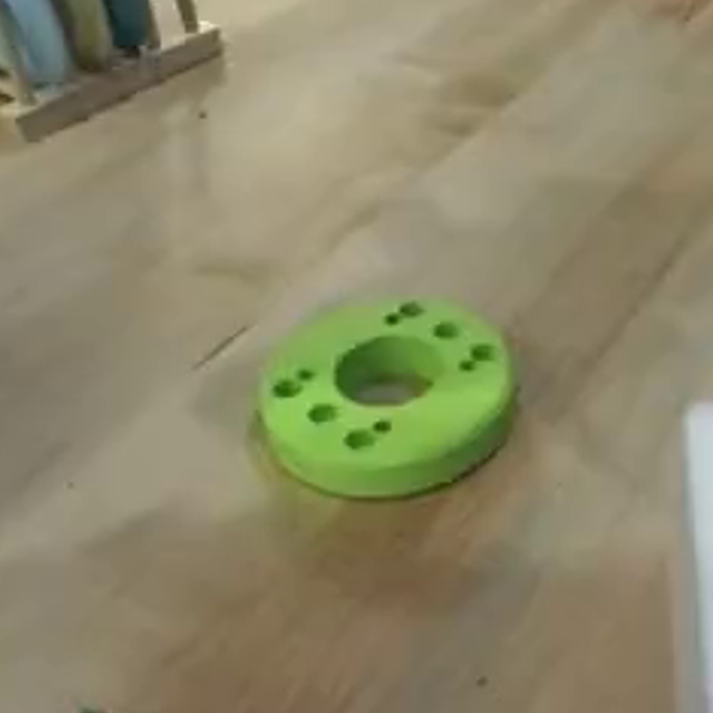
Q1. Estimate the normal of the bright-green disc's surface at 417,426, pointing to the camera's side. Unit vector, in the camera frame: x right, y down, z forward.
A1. x=-0.12, y=-0.75, z=-0.65

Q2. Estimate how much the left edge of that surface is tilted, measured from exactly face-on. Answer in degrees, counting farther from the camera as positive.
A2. 8

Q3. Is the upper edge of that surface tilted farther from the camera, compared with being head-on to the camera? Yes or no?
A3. Yes

